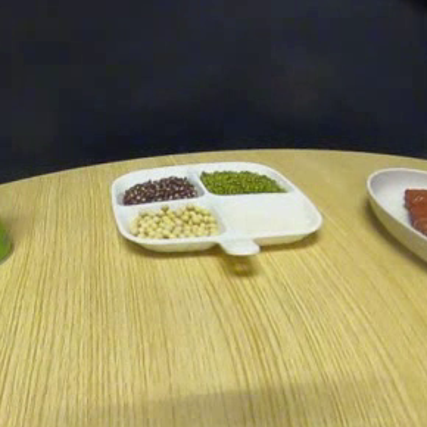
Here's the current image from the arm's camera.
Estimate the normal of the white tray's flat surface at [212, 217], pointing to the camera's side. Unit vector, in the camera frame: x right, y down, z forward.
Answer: x=-0.11, y=-0.87, z=-0.47
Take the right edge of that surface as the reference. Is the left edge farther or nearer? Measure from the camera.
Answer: Farther.
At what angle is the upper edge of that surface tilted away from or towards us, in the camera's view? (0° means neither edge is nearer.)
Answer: Away from us by 61°.
